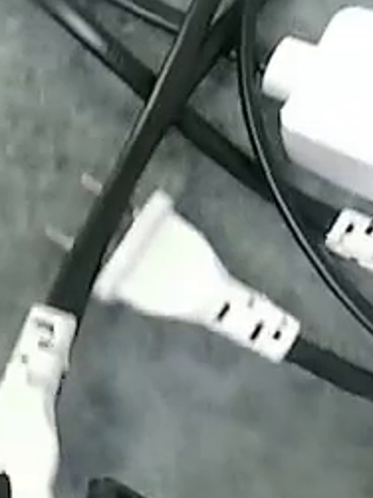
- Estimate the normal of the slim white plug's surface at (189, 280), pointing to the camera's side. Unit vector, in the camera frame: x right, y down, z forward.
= (0.06, -0.12, -0.99)
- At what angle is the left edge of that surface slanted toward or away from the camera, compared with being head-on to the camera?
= 4 degrees toward
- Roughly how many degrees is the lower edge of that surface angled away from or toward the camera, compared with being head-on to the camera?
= 5 degrees toward
